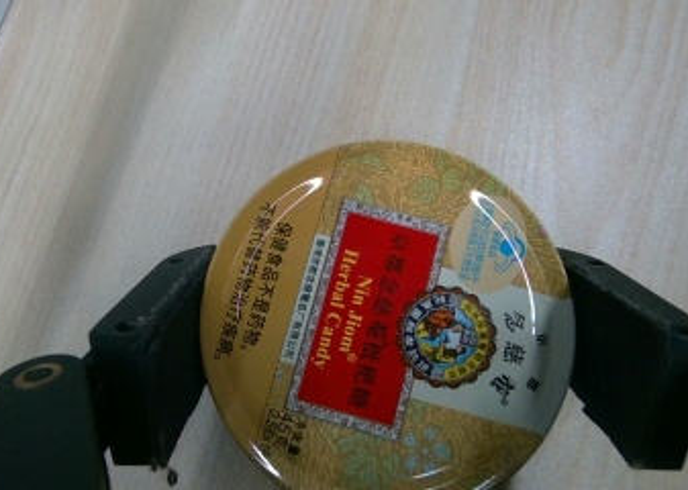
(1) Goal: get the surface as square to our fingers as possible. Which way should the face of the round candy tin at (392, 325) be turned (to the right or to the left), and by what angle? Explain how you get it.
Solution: Normal (right, down, forward): (-0.01, -0.15, -0.99)
Fingers: (-0.01, -0.30, 0.95)
Result: Turn it right by 1 degree
